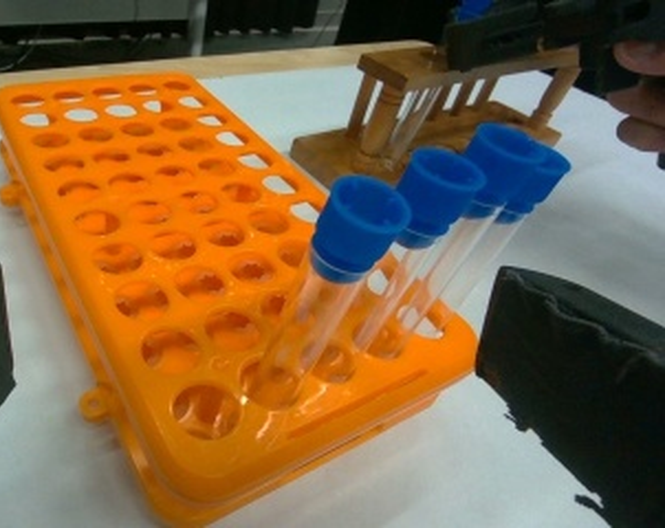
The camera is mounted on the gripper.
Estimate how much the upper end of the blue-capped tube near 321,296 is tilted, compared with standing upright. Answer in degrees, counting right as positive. 2
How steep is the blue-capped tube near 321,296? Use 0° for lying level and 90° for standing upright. 83 deg
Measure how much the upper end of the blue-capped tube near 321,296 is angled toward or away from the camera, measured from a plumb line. toward by 6 deg
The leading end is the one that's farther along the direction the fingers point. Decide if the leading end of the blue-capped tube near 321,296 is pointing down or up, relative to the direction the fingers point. down
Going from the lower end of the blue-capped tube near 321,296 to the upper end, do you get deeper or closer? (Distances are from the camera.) closer
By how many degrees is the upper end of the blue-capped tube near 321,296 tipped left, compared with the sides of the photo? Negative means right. -27
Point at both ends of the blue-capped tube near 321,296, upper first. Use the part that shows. 378,181 and 265,407
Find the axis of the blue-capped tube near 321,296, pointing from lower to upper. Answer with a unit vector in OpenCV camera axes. x=0.30, y=-0.64, z=-0.70
